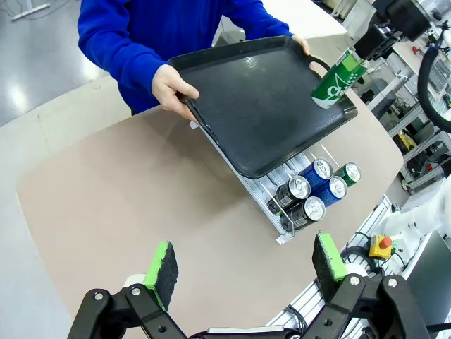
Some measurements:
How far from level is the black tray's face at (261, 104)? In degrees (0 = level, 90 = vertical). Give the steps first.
Normal (right, down, forward): [0.26, -0.40, -0.88]
Up: [0.26, -0.42, -0.87]
Result: 2°
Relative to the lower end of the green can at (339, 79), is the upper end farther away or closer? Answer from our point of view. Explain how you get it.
Ends: upper (360, 55); lower (317, 104)
Axis, lower to upper (right, down, forward): [0.19, -0.33, -0.93]
Result: closer
